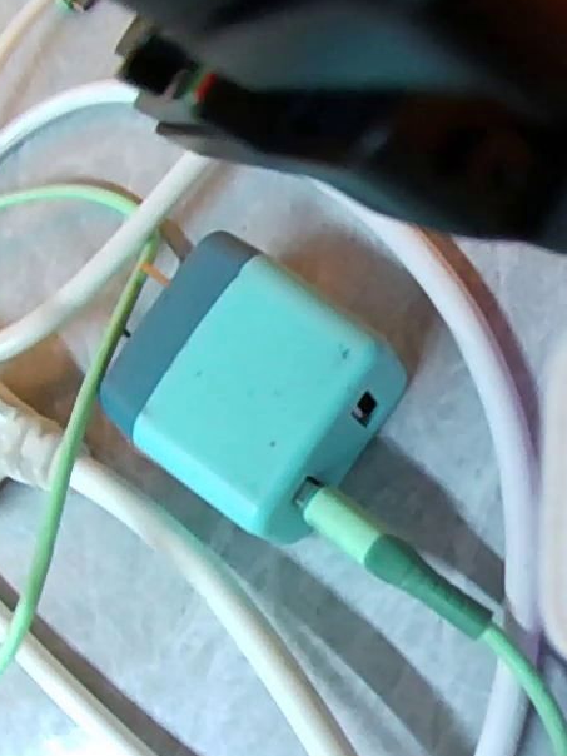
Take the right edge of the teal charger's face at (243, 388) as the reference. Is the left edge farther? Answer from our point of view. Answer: Yes.
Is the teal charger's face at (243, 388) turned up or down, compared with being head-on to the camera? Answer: Up.
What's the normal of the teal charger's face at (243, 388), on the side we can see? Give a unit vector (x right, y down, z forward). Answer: (-0.34, -0.30, -0.89)
